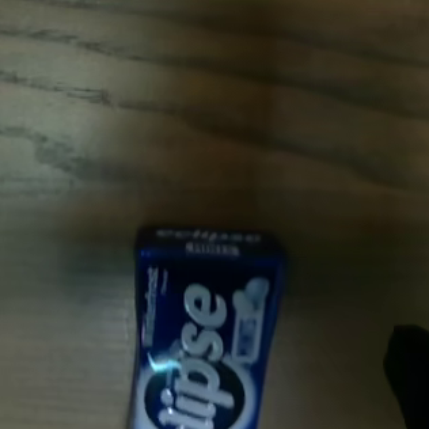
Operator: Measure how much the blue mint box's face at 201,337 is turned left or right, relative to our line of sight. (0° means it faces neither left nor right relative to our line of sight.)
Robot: right by 3°
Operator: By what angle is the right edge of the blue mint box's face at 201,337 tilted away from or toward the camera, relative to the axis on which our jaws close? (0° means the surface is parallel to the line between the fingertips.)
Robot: away from the camera by 1°
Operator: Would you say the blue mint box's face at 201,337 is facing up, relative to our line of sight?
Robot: no
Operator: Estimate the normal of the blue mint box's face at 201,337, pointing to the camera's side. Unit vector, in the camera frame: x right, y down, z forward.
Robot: x=0.07, y=0.20, z=-0.98
